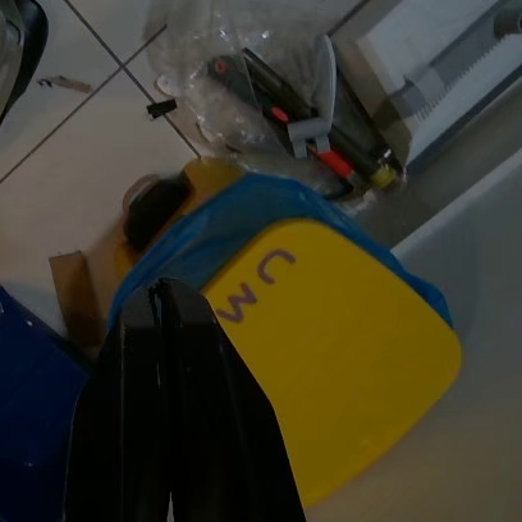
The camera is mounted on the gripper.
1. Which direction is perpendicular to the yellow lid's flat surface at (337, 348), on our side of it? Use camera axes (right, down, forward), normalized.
x=0.29, y=0.43, z=-0.85
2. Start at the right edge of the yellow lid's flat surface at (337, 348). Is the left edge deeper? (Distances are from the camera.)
no
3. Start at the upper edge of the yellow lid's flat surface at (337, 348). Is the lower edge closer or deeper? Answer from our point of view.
deeper
